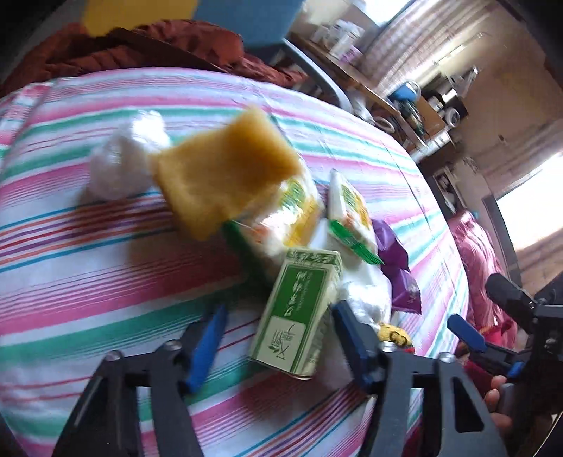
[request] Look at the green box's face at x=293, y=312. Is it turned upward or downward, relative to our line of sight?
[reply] Up.
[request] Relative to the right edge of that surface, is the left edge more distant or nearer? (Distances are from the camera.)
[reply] More distant.
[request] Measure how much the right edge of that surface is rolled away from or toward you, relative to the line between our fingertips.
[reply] Toward by 28°.
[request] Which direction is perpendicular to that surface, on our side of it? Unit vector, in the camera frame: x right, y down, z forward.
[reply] x=-0.45, y=-0.56, z=-0.69
